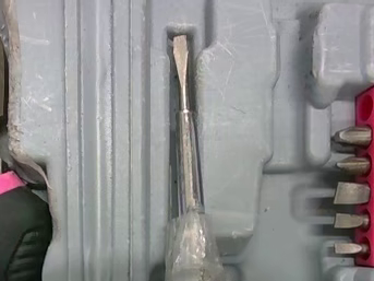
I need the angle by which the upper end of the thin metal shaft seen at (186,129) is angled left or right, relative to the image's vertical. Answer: Left by 3°
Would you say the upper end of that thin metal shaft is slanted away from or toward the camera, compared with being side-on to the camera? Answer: Away from the camera
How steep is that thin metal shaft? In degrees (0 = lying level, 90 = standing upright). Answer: 2°
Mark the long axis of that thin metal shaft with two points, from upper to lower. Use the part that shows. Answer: (181,35) and (191,214)
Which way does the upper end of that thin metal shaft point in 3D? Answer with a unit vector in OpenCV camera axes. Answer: (-0.06, -0.96, 0.27)
